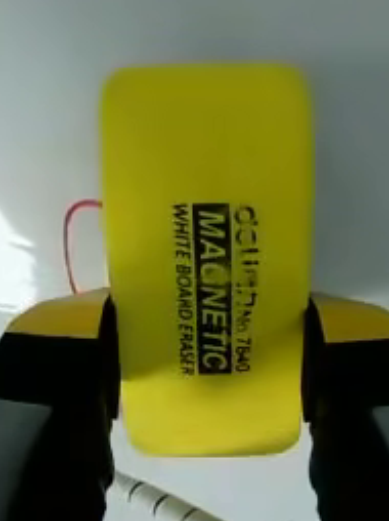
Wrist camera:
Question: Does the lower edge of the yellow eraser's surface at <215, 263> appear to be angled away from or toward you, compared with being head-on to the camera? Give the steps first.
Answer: Normal (right, down, forward): (-0.03, 0.30, -0.95)
Result: Away from me.

